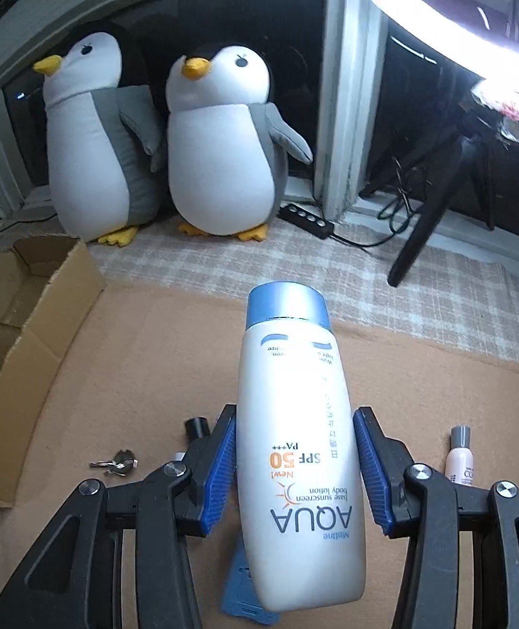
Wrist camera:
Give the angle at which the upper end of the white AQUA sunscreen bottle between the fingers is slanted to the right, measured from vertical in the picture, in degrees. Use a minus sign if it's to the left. -5
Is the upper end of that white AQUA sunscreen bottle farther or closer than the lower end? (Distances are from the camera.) farther
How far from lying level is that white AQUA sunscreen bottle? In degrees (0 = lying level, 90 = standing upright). 1°
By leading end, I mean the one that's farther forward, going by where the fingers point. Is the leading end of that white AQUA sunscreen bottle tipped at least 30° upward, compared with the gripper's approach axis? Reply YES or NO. YES
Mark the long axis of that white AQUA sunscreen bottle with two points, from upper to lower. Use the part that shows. (288, 280) and (314, 610)
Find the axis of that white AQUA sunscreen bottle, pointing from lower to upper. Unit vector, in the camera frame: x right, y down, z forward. (0.00, -0.80, 0.60)
